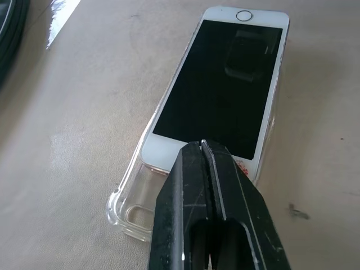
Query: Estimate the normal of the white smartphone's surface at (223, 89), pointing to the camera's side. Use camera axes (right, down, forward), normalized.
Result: x=-0.18, y=-0.41, z=-0.90
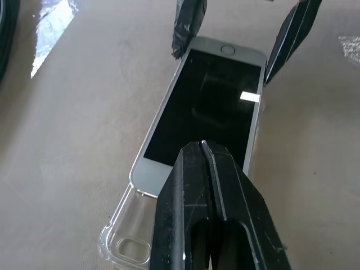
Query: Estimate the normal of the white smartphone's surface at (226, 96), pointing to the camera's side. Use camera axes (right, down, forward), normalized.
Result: x=0.03, y=-0.49, z=-0.87
